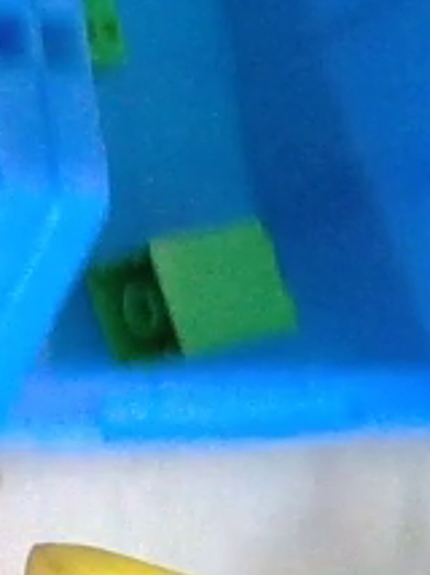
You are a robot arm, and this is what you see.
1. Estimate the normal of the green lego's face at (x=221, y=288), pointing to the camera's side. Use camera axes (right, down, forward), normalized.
[0.62, -0.20, -0.76]
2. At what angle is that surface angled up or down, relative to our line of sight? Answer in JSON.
{"direction": "up", "degrees": 15}
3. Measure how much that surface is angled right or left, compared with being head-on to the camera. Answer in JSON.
{"direction": "right", "degrees": 40}
